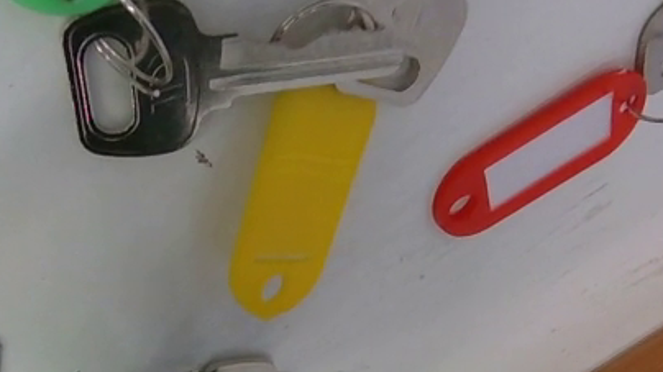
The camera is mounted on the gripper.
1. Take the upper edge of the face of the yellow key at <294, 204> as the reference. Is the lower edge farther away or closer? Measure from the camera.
farther away
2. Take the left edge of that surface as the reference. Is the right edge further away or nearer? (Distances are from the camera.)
further away
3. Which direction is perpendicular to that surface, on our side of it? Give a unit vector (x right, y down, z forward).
x=0.57, y=0.36, z=-0.73
